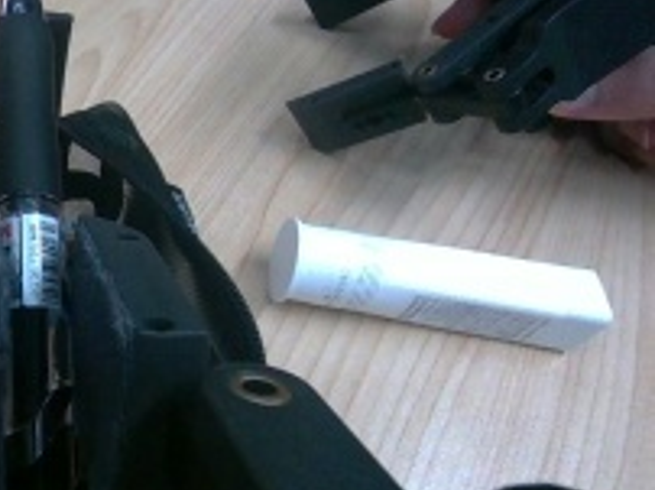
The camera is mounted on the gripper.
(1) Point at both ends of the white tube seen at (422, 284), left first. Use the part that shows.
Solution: (271, 258) and (612, 315)
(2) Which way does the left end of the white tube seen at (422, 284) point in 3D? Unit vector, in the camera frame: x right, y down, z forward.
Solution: (-0.91, -0.17, -0.37)
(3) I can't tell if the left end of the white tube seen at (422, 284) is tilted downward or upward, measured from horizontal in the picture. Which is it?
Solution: Up
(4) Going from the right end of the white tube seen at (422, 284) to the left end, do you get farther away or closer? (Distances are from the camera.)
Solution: Closer
